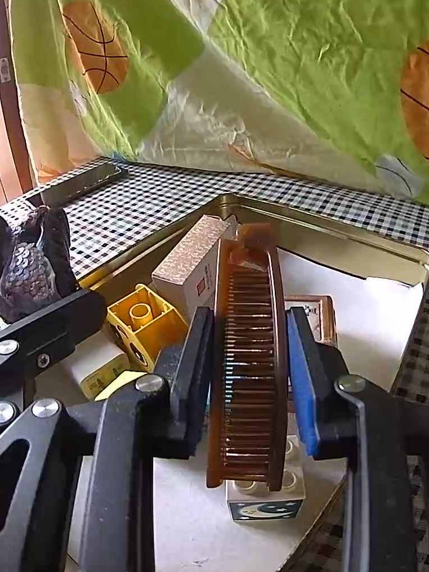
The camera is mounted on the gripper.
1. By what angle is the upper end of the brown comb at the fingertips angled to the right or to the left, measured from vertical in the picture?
0 deg
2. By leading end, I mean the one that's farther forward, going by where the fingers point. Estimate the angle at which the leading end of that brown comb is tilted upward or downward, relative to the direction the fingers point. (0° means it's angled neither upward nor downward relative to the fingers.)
up by 40 deg
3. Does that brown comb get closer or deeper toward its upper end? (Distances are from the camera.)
deeper
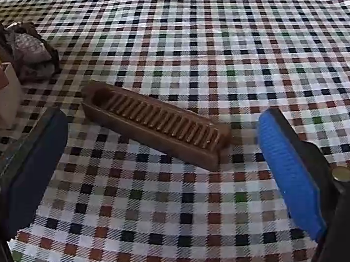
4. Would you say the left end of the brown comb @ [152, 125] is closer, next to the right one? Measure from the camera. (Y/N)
N
